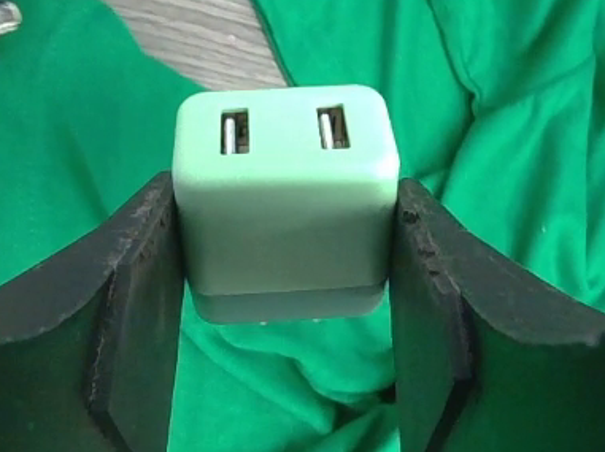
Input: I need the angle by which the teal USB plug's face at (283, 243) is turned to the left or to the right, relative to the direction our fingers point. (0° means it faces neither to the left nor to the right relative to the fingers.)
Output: To the right by 3°
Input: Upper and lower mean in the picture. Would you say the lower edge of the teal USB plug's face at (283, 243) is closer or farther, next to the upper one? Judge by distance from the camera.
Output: Farther
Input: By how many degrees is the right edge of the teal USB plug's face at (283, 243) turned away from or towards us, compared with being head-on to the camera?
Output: Away from us by 4°
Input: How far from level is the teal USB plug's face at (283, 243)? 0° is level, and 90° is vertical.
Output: 46°
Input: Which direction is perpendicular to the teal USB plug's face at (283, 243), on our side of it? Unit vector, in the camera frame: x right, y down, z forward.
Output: [0.06, 0.73, -0.68]
